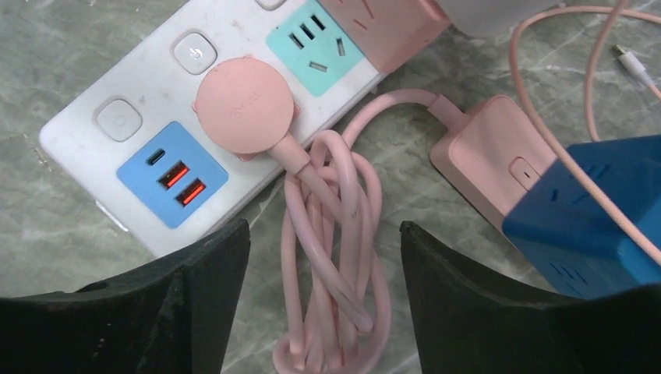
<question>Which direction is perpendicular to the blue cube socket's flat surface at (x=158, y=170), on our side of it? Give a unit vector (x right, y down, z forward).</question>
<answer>[0.11, 0.07, -0.99]</answer>
